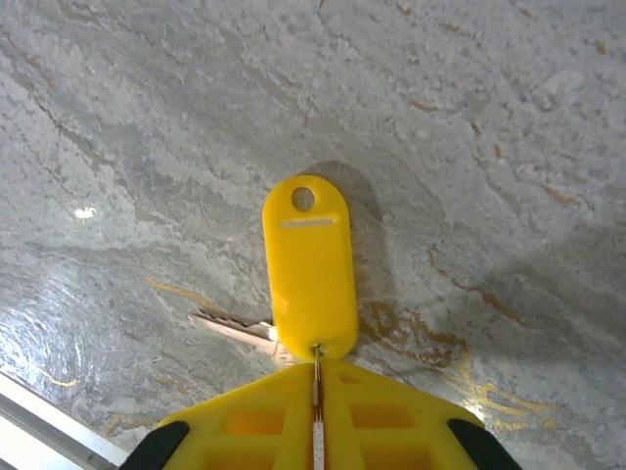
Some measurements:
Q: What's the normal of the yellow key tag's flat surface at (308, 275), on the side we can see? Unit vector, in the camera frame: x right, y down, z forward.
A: [-0.16, 0.13, -0.98]
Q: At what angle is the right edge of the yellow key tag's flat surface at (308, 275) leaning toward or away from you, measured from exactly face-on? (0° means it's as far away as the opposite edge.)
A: Toward by 10 degrees.
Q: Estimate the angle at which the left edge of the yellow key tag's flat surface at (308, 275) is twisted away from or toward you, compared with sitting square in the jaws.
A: Away by 9 degrees.
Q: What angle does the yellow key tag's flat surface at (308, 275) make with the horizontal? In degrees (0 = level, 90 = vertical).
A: 7 degrees.
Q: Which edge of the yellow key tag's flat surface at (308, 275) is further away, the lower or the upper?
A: Lower.
